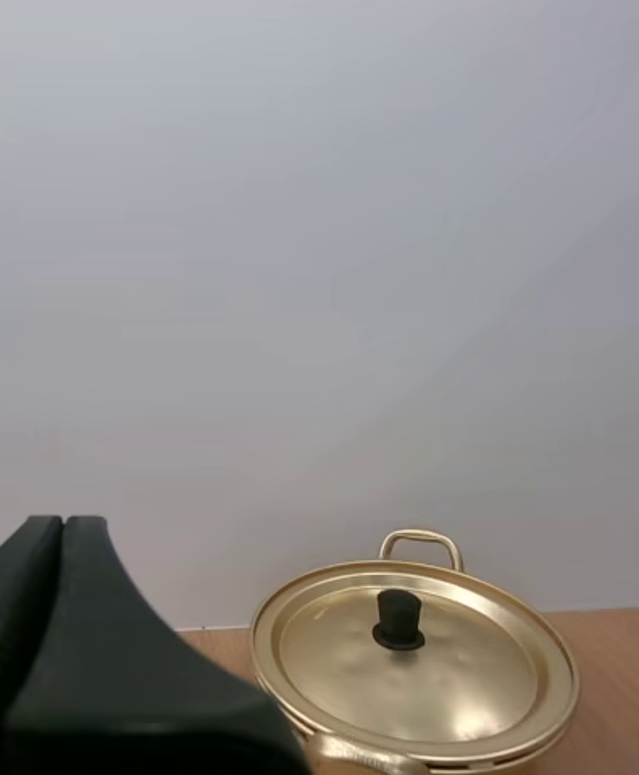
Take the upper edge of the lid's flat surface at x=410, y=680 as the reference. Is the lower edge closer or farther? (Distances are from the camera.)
closer
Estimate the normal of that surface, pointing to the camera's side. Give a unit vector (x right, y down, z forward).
(-0.04, -0.96, -0.26)
